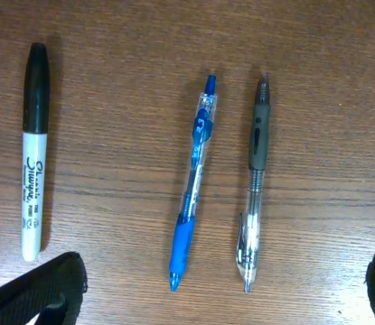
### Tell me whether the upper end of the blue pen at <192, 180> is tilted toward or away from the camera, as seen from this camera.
toward

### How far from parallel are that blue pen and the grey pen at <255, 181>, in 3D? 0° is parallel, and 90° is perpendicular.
7 degrees

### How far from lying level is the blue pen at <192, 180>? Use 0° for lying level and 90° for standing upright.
1 degree

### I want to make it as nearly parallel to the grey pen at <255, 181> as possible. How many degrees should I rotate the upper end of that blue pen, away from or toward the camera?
0 degrees

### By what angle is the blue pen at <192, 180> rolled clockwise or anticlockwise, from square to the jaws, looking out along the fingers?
clockwise by 11 degrees

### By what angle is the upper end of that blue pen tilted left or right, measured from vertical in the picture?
right by 10 degrees

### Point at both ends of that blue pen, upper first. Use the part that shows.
<212, 75> and <173, 291>

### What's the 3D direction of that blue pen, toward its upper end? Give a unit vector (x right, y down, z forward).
(0.16, -0.96, -0.24)

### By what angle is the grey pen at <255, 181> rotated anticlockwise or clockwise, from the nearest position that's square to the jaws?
clockwise by 4 degrees

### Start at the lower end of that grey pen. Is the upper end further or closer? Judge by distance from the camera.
closer

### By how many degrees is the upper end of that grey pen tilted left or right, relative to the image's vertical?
right by 6 degrees

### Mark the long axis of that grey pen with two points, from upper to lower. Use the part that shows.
<265, 74> and <243, 292>

